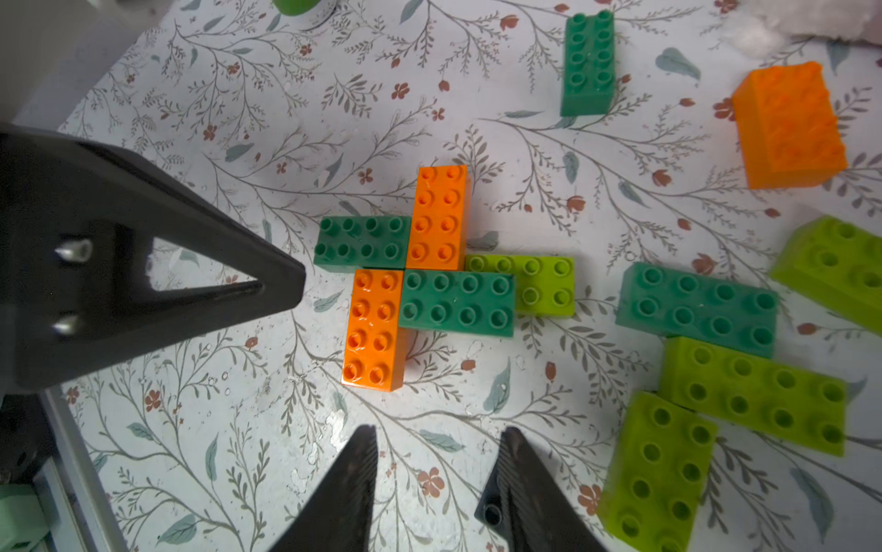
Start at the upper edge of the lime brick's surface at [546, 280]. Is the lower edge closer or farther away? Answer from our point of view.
Closer

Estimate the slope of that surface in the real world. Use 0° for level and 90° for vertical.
4 degrees

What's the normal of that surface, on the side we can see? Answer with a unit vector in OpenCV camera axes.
(-0.20, -0.21, -0.96)

